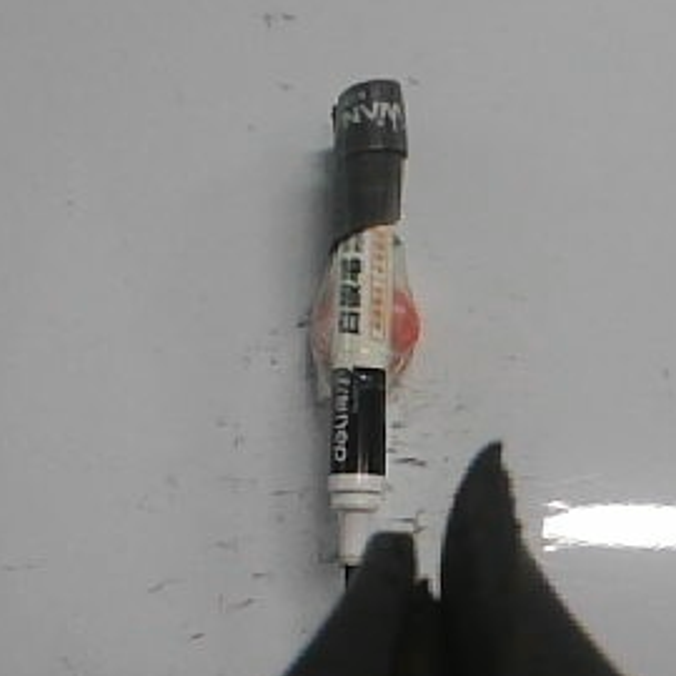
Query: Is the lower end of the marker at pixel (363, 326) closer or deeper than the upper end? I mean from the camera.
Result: Closer.
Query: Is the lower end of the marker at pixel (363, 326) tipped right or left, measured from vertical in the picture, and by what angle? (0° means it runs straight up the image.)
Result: 3° left.
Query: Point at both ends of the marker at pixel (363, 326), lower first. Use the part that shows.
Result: (352, 572) and (374, 80)
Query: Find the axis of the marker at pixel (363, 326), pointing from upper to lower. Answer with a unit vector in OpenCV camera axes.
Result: (-0.05, 0.97, -0.23)
